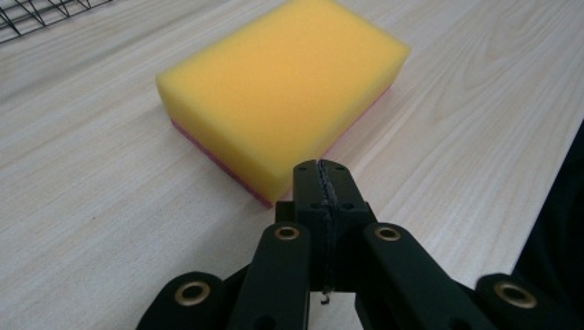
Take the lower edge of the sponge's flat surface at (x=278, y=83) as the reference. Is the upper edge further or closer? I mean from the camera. further
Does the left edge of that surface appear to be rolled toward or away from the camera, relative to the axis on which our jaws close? toward the camera
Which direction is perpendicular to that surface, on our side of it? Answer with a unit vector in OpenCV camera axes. [0.15, -0.46, -0.88]
